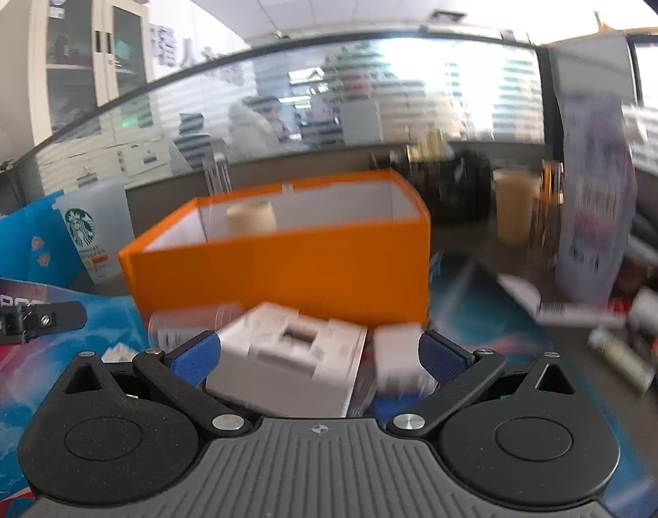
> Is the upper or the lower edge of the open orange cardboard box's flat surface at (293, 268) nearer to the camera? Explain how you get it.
Normal (right, down, forward): x=-0.03, y=0.43, z=-0.90
Result: Upper.
